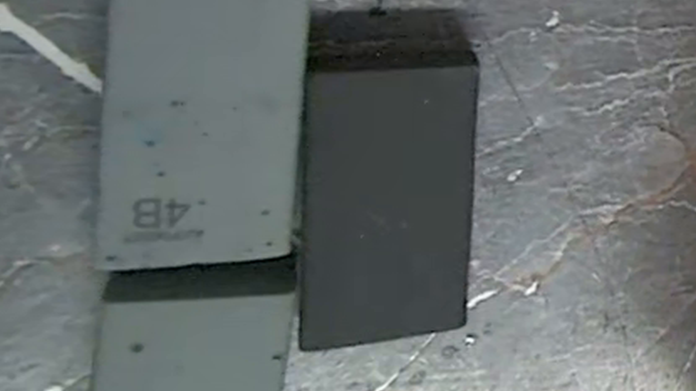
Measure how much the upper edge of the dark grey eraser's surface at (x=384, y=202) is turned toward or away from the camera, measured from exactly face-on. 22° toward
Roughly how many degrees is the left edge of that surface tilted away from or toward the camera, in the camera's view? 5° toward
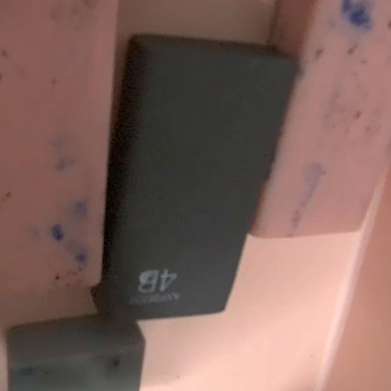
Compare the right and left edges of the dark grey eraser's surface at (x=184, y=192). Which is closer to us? left
